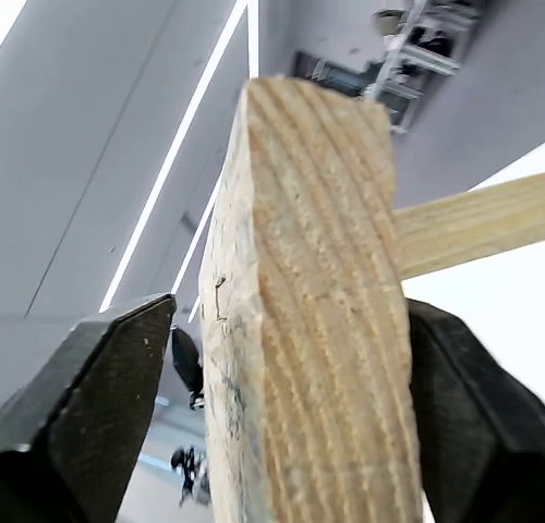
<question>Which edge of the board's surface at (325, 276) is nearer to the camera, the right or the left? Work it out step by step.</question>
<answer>Normal (right, down, forward): (0.15, -0.24, -0.96)
Result: Left.</answer>
